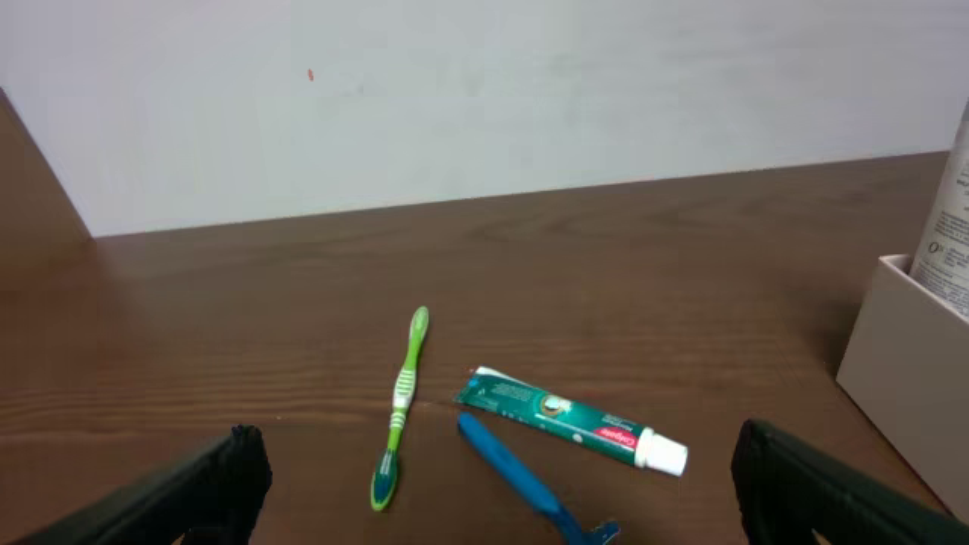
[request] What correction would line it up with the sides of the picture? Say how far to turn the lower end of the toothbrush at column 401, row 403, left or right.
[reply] Turn it right by 13 degrees
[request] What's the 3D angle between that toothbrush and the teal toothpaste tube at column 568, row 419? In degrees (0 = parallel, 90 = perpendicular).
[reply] 57 degrees
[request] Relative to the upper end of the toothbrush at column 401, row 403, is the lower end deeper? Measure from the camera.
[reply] No
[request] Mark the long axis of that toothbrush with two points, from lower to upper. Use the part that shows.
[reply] column 377, row 511 and column 423, row 306
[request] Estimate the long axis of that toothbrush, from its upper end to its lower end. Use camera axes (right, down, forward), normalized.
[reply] x=-0.03, y=0.54, z=-0.84
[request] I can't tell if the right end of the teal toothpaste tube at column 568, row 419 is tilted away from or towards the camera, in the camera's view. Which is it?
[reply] Towards
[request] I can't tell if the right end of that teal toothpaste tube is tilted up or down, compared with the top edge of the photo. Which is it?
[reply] Down
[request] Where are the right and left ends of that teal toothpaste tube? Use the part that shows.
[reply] column 685, row 464 and column 463, row 378
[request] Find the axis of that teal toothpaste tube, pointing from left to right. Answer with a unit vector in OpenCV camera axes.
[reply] x=0.81, y=0.19, z=-0.56
